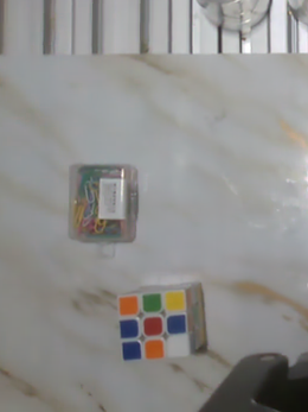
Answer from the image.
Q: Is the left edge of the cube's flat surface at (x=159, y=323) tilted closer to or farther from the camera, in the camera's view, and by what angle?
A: 16° farther
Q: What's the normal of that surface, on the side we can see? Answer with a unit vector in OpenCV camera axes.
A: (-0.29, -0.03, -0.96)
